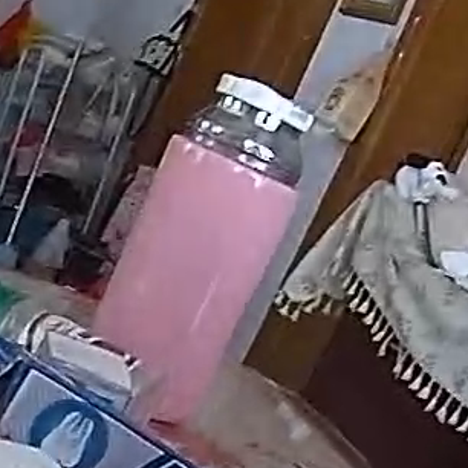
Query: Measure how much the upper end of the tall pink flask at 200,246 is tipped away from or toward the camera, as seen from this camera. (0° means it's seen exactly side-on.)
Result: toward the camera by 4°
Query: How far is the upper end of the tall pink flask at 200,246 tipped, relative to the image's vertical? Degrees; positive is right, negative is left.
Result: 21
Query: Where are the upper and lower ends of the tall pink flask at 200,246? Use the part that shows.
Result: 261,83 and 136,412
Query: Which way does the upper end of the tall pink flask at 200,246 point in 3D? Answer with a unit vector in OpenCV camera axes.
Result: (0.37, -0.93, -0.04)
